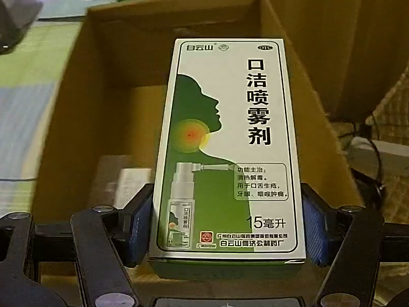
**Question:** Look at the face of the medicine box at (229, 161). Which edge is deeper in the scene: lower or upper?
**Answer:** Upper.

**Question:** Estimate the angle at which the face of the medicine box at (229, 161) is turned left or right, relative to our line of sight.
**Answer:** Left by 1°.

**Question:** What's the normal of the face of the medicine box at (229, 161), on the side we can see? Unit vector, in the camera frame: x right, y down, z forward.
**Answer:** (-0.07, -0.54, -0.84)

